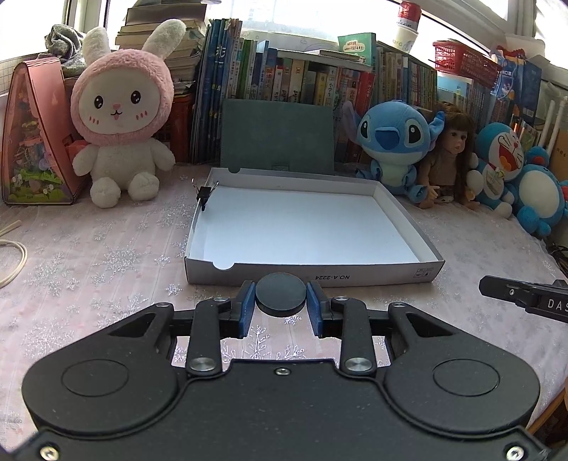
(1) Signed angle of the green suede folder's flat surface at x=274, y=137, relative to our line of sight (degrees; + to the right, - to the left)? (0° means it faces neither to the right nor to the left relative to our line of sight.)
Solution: 13
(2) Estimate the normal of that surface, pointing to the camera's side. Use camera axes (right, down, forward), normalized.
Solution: (0.26, 0.11, -0.96)
